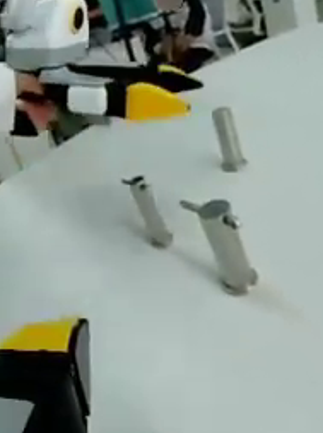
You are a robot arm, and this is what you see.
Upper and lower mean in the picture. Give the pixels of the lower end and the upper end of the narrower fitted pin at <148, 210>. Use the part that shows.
<163, 246> and <133, 173>
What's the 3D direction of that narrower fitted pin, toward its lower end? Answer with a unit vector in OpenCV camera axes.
(0.31, 0.79, 0.53)
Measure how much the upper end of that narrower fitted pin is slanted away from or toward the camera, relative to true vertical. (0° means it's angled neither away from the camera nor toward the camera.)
1° toward the camera
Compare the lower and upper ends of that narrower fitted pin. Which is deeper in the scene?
the lower end
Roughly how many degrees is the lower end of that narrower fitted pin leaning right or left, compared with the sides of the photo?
22° right
